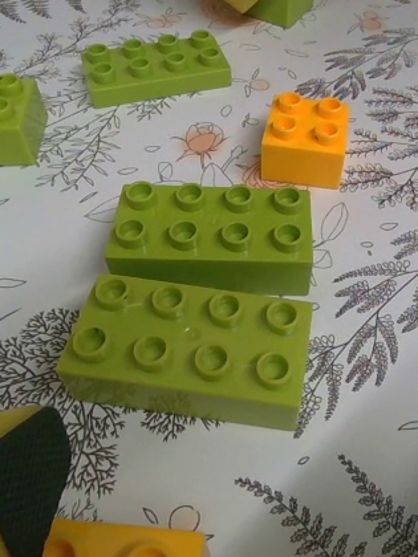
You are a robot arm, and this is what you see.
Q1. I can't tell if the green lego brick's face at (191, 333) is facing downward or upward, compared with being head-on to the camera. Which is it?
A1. upward

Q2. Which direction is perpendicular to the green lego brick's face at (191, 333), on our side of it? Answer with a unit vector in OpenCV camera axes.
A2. x=-0.07, y=-0.56, z=-0.83

